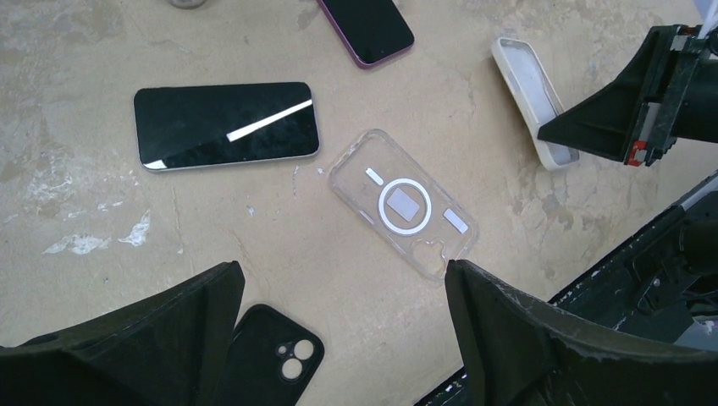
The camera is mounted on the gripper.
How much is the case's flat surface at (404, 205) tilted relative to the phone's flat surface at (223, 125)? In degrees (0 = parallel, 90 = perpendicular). 1 degree
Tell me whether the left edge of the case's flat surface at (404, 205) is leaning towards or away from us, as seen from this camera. towards
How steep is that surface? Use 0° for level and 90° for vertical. 0 degrees
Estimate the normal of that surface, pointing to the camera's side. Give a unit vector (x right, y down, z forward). (0.28, -0.13, -0.95)
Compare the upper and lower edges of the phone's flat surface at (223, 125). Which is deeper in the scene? upper
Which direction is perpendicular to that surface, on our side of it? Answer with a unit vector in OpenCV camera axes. (0.26, -0.15, -0.95)
